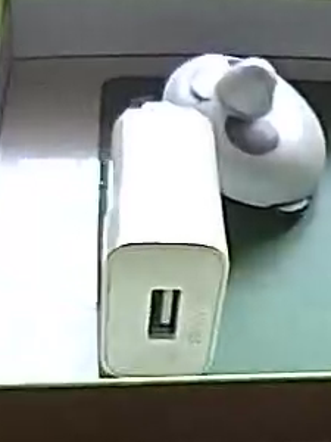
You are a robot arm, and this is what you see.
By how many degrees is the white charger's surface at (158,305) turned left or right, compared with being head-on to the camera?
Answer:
1° left.
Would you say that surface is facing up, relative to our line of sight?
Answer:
Nope.
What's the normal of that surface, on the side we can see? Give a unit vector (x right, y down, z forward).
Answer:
x=-0.02, y=0.61, z=-0.79
